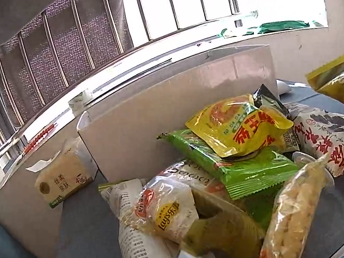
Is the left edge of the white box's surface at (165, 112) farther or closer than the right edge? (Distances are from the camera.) Closer
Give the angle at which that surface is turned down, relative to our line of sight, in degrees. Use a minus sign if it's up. 10
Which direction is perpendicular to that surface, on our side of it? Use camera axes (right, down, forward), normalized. (0.29, 0.23, -0.93)
